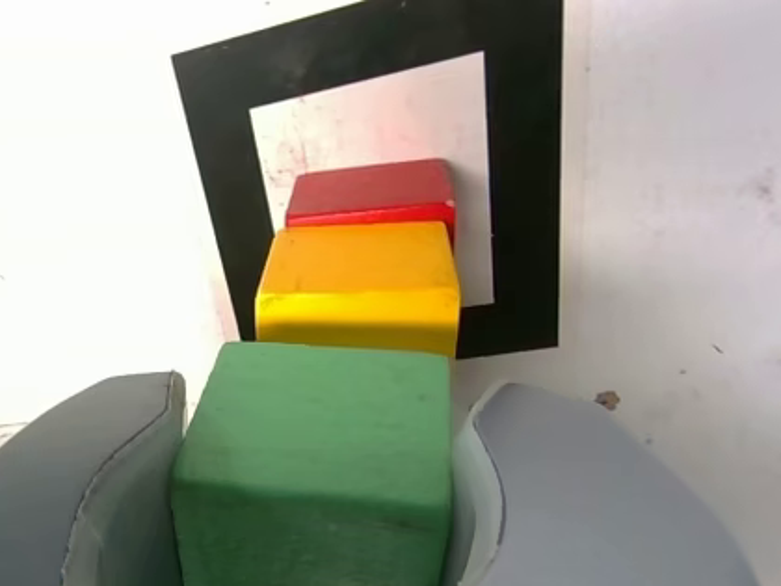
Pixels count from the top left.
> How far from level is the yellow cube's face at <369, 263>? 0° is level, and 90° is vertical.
89 degrees.
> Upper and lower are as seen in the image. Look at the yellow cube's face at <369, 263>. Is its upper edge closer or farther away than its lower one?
Farther away.
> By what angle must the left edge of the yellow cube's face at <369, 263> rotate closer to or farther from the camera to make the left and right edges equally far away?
Turn it closer to the camera by 2 degrees.
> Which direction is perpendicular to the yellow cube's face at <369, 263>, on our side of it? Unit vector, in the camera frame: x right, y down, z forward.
(0.00, -0.91, -0.42)
